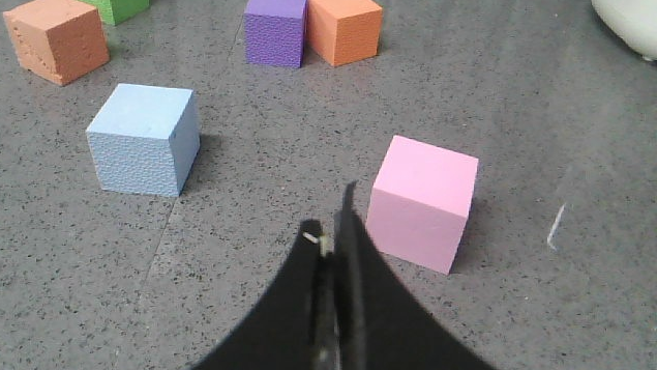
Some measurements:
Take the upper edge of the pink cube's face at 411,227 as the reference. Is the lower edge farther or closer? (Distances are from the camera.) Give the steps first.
Normal (right, down, forward): (-0.36, 0.65, -0.67)
Result: Farther
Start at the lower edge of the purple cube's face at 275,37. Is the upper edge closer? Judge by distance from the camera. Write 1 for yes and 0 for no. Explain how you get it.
Normal (right, down, forward): (-0.10, 0.70, -0.70)
Result: 1
